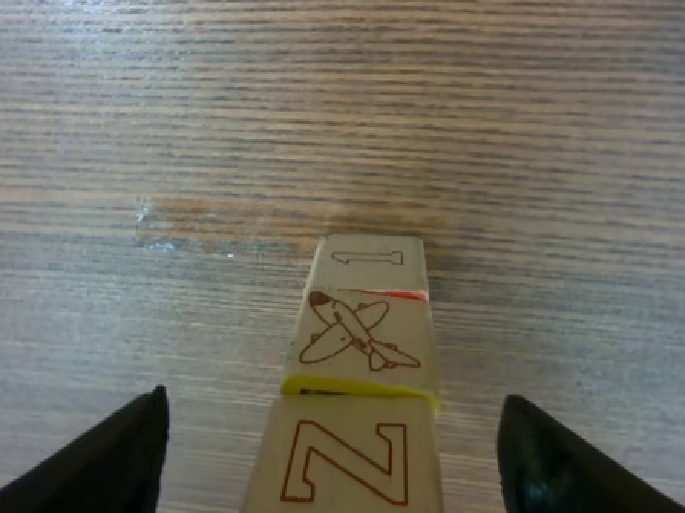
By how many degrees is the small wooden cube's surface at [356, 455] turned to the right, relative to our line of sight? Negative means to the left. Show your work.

Normal (right, down, forward): (-0.04, -0.87, -0.50)
Result: -1

